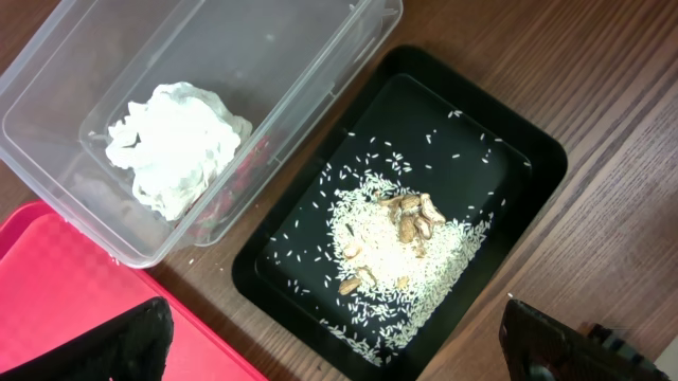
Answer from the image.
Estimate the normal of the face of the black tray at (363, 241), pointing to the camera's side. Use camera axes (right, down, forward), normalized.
[-0.06, -0.06, -1.00]
